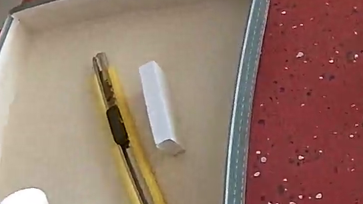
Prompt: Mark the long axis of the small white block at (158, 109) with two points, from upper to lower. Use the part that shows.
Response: (150, 61) and (169, 157)

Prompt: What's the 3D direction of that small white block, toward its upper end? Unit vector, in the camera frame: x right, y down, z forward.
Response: (-0.23, -0.85, 0.47)

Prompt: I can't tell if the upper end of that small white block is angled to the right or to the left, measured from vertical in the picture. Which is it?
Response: To the left.

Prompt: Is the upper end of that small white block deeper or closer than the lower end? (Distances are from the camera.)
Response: Deeper.

